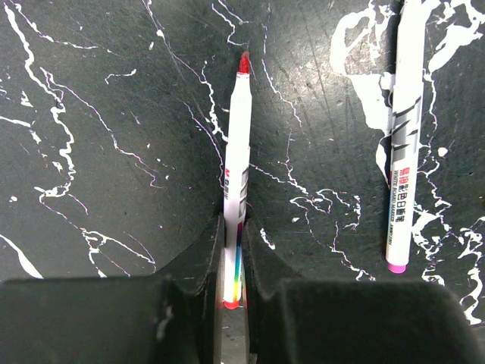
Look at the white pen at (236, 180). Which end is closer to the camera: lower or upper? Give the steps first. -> Ends: upper (243, 51); lower (228, 308)
Axis, lower to upper (right, down, forward): [0.06, -0.92, -0.39]
Result: the upper end
